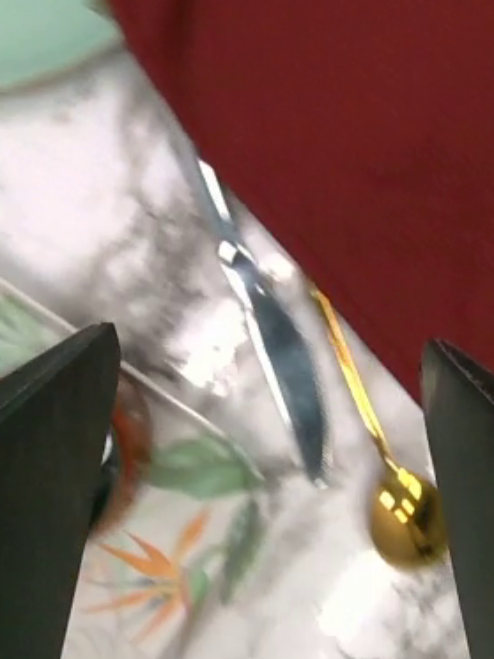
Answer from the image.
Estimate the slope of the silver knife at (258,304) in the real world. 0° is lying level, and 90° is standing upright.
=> 0°
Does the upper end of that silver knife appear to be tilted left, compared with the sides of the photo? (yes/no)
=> yes
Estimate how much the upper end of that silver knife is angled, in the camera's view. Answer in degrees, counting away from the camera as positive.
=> -2
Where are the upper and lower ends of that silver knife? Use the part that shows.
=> (183,132) and (335,479)
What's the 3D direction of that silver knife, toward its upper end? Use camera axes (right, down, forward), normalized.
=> [-0.40, -0.91, -0.05]
